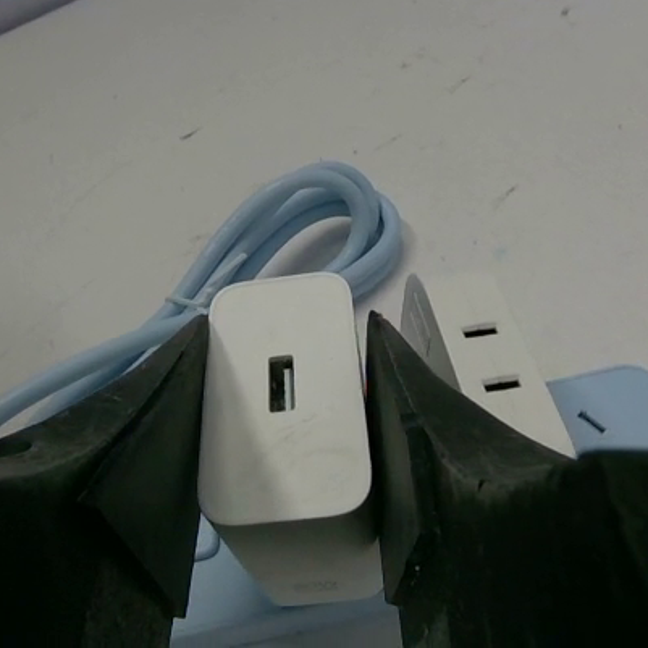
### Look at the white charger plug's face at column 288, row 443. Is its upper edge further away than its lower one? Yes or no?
yes

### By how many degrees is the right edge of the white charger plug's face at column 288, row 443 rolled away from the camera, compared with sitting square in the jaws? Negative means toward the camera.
0

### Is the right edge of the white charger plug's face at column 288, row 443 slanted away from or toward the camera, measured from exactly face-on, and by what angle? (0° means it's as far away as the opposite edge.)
3° toward the camera

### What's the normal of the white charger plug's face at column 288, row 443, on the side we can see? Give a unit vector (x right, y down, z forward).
[0.00, -0.58, -0.82]

